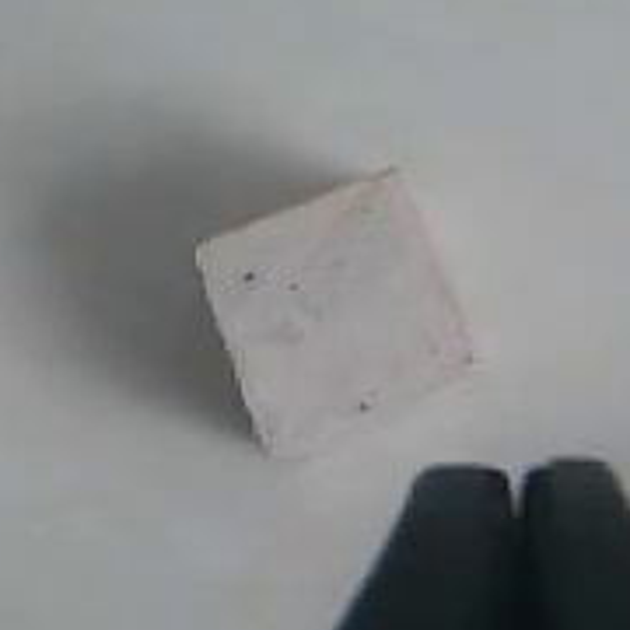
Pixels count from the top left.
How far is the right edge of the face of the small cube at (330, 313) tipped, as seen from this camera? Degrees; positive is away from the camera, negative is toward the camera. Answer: -9
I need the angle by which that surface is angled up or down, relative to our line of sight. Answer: 6° up.
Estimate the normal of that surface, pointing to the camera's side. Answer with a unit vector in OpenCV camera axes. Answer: x=-0.16, y=-0.11, z=-0.98
